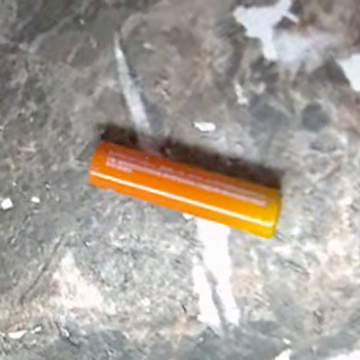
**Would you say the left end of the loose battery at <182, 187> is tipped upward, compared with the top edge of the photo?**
Yep.

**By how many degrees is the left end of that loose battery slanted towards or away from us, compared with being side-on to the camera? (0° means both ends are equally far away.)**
3 degrees away.

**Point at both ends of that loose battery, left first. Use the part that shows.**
<91, 159> and <279, 217>

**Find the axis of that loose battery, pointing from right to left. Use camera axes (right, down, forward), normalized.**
(-0.96, -0.27, 0.05)

